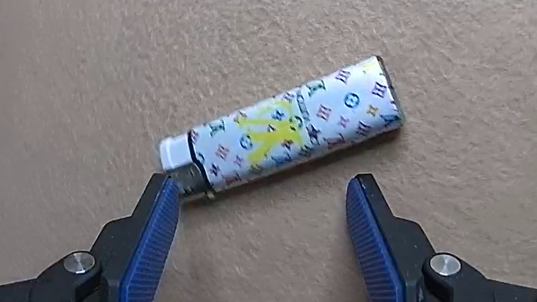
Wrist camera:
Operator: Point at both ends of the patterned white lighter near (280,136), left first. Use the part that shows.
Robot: (165,178) and (394,89)
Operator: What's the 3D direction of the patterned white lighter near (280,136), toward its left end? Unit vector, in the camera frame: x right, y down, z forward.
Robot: x=-0.88, y=0.33, z=0.33
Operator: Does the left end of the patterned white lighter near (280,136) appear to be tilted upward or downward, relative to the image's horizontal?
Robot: down
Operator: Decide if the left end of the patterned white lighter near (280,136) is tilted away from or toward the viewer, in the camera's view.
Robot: away
